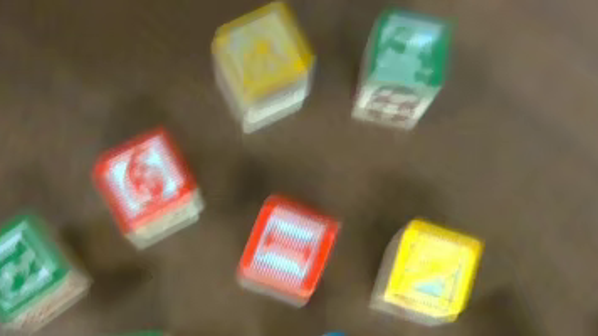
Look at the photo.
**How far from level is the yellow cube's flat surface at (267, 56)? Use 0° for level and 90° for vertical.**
1 deg

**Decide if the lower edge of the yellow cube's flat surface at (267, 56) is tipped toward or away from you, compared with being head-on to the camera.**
toward me

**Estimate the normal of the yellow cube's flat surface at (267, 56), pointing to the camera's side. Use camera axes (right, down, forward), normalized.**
[0.08, -0.32, -0.94]

